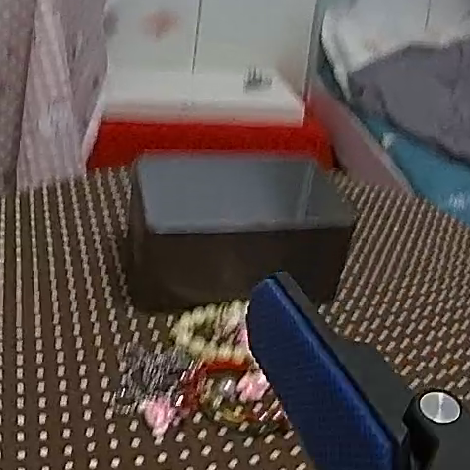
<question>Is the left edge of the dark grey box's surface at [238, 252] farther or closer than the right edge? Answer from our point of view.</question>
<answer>Closer.</answer>
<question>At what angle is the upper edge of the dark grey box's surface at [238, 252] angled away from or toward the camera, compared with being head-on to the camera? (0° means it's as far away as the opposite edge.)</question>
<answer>36 degrees toward the camera.</answer>
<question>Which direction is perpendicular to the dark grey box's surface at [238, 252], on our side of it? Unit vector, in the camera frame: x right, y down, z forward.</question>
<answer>x=0.24, y=0.55, z=-0.80</answer>
